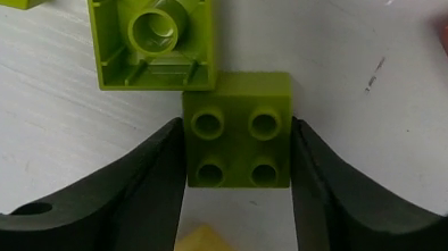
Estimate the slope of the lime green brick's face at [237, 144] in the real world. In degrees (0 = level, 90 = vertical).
1°
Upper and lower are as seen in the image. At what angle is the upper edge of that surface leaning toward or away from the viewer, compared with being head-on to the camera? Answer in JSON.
{"direction": "toward", "degrees": 29}
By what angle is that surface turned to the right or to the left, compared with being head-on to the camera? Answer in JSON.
{"direction": "left", "degrees": 2}
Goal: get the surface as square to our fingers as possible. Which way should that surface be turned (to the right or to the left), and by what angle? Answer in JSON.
{"turn": "left", "degrees": 1}
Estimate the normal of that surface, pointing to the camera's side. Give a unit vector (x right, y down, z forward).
[-0.06, 0.44, -0.90]
